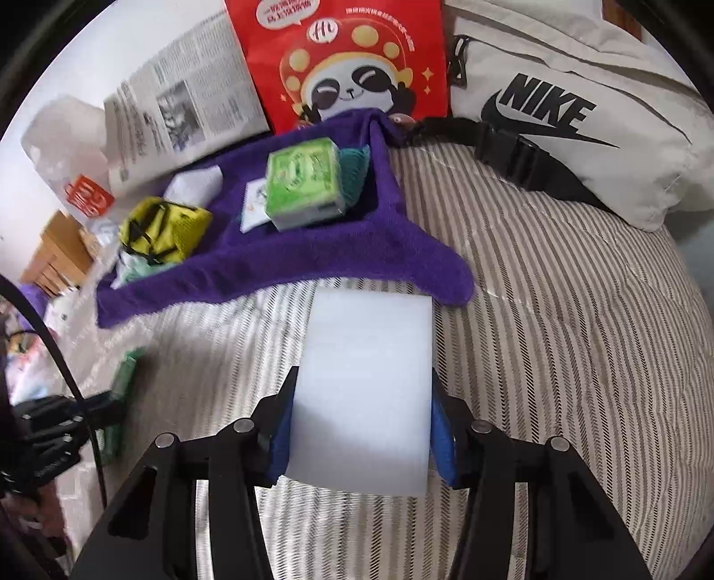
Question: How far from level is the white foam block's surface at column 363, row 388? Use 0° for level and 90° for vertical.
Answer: 7 degrees.

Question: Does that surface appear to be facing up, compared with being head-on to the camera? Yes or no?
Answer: Yes.

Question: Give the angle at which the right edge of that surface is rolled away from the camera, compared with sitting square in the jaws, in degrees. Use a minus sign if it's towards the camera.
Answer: -5

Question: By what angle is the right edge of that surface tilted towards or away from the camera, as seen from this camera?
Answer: Towards by 5 degrees.

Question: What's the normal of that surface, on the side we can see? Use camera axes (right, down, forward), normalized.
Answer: x=-0.10, y=-0.54, z=-0.84

